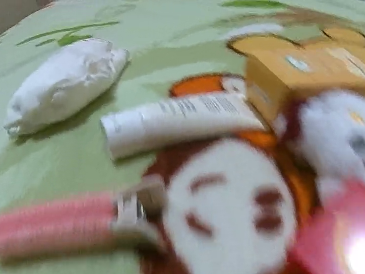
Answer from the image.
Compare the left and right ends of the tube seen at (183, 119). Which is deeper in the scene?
the right end
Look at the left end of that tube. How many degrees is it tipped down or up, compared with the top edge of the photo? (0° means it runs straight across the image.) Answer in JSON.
{"direction": "down", "degrees": 13}
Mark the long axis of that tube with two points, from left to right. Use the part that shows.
(106, 141) and (262, 106)
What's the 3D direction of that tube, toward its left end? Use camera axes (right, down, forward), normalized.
x=-0.89, y=0.25, z=-0.38
